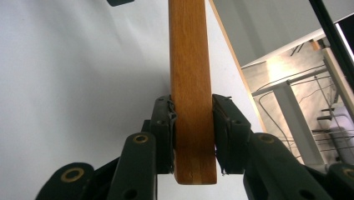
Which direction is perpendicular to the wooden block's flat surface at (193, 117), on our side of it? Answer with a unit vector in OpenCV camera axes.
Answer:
(0.02, -0.19, -0.98)
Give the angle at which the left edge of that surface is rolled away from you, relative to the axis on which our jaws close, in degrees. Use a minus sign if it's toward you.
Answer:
-1
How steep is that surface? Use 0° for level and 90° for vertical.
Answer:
40°
